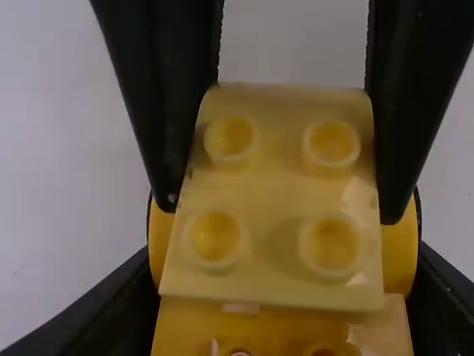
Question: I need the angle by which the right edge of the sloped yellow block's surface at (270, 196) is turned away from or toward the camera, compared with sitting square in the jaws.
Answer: Toward the camera by 4 degrees

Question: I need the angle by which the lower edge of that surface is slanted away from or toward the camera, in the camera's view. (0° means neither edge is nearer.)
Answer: Toward the camera by 14 degrees

